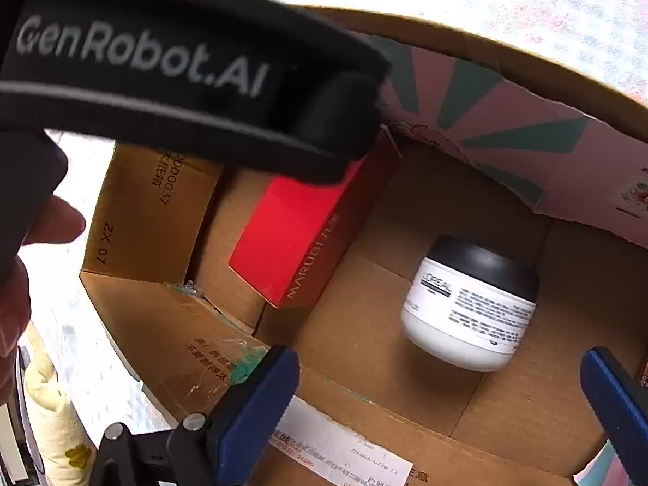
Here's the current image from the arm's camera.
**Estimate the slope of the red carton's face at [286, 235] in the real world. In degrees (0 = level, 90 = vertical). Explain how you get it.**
Normal (right, down, forward): x=-0.40, y=-0.12, z=-0.91
Up: x=-0.48, y=-0.15, z=-0.86
Result: 5°

